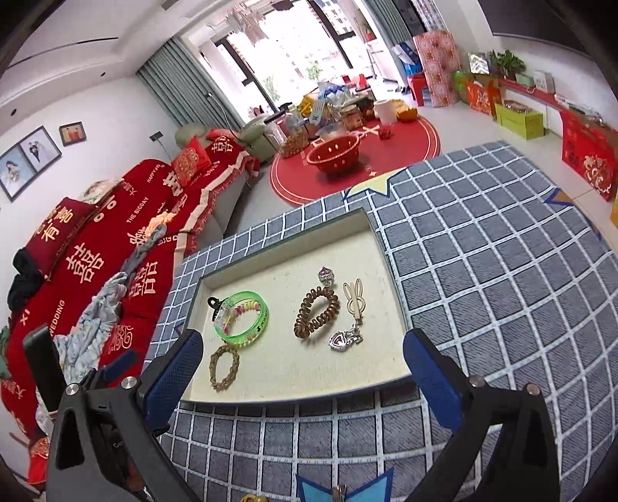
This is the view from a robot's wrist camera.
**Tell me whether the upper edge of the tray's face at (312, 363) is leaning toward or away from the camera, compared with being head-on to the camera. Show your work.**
Normal (right, down, forward): x=-0.44, y=-0.64, z=-0.63
Result: Away

